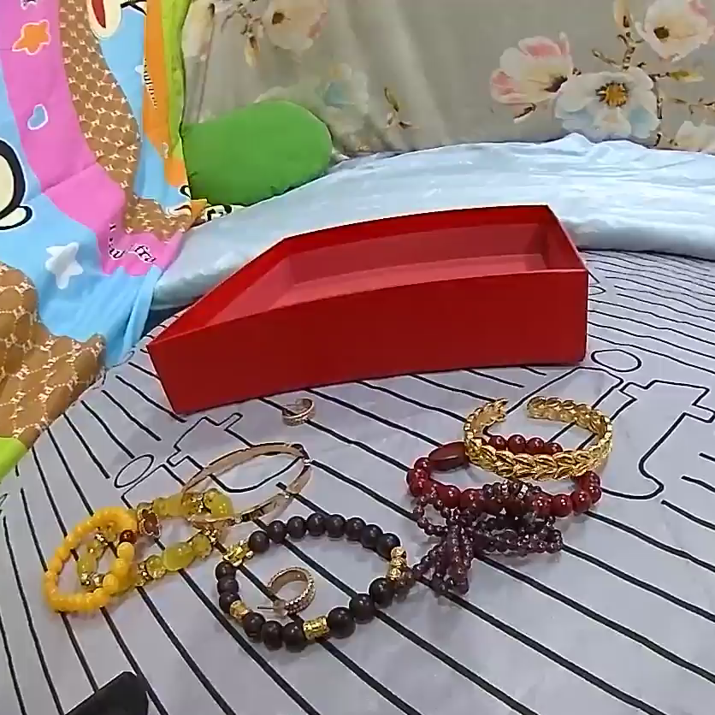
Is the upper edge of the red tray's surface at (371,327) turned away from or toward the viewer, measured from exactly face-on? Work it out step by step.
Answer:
Normal (right, down, forward): (-0.19, 0.46, -0.87)
Result: Toward.
